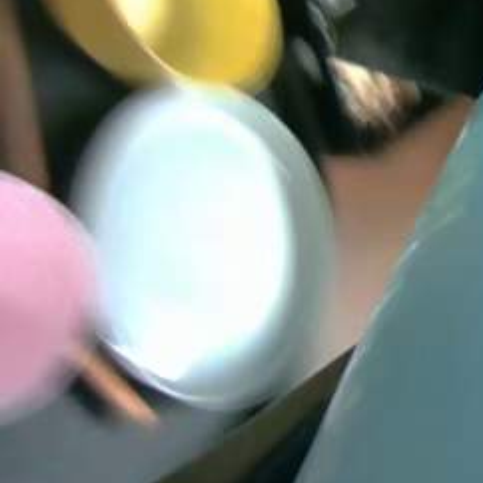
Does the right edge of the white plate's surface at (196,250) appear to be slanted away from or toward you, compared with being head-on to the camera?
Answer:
Away
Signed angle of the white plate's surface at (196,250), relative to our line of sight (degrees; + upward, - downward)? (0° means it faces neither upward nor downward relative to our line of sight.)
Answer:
9
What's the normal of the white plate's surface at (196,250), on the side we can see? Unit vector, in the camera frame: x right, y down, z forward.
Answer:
(0.76, -0.12, -0.64)
